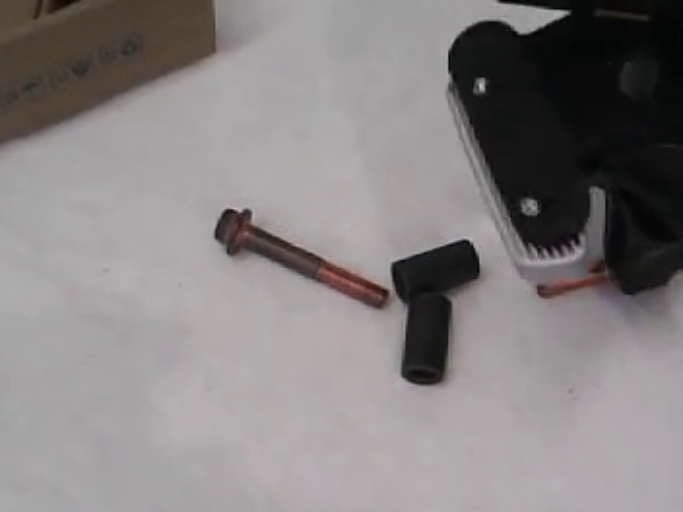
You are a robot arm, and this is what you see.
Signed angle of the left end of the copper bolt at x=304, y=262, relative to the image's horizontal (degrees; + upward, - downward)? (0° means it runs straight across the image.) 25
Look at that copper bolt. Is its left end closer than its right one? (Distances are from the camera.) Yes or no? No.
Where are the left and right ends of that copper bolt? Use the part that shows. x=218, y=221 and x=387, y=302
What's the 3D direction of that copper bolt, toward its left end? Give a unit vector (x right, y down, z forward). (-0.90, -0.42, 0.12)
